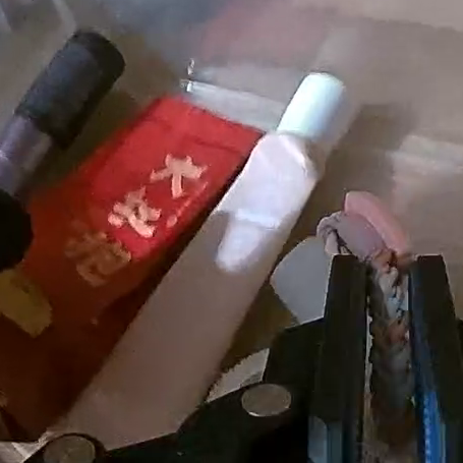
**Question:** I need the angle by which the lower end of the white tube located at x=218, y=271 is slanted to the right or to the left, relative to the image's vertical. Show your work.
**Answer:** Ends: lower x=104, y=461; upper x=339, y=80
Result: left by 32°

